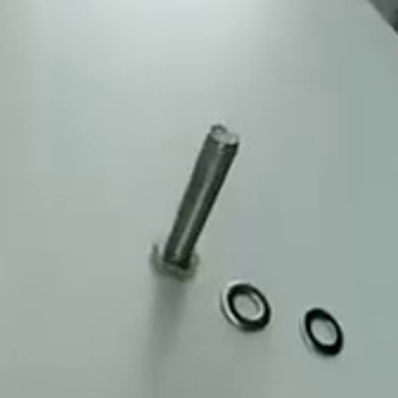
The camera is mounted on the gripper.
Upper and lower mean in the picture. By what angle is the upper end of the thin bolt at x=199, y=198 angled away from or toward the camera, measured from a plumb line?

0 degrees.

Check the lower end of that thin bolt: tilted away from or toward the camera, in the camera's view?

Away.

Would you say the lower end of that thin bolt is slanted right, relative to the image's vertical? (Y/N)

N

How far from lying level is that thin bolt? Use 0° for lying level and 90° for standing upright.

89 degrees.

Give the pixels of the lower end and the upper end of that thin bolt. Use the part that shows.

x=170, y=269 and x=226, y=126

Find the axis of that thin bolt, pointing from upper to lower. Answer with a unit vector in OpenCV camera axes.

(-0.29, 0.69, 0.67)

